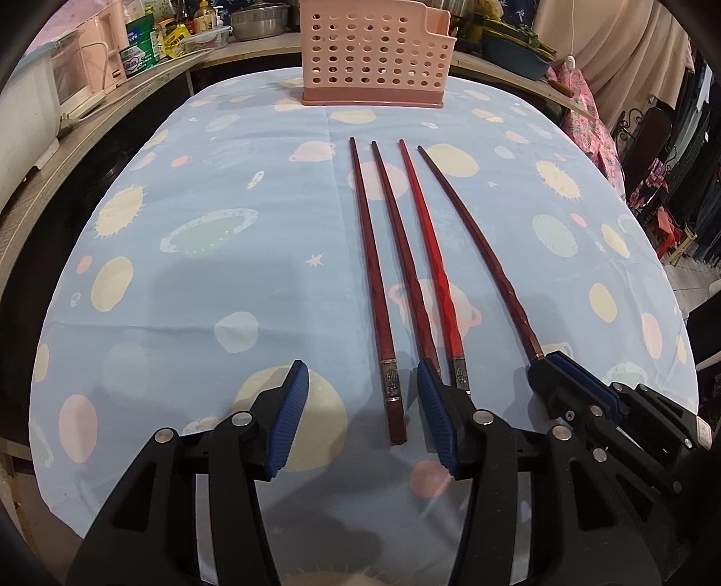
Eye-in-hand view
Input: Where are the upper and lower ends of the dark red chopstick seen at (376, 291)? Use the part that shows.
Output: (351, 137) and (399, 444)
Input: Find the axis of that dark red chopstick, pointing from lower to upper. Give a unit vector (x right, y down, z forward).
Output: [-0.11, -0.87, 0.49]
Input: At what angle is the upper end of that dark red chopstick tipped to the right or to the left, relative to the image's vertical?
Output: Left by 9°.
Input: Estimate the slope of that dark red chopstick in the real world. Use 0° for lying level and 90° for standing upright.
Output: 0°.
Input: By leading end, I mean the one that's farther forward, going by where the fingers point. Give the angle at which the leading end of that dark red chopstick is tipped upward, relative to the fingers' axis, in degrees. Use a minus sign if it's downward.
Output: 45
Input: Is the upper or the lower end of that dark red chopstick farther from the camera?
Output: Upper.
